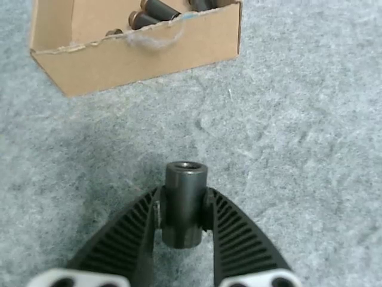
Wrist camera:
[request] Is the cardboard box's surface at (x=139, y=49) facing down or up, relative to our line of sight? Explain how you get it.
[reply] Normal (right, down, forward): [0.22, 0.86, -0.46]
Result: down
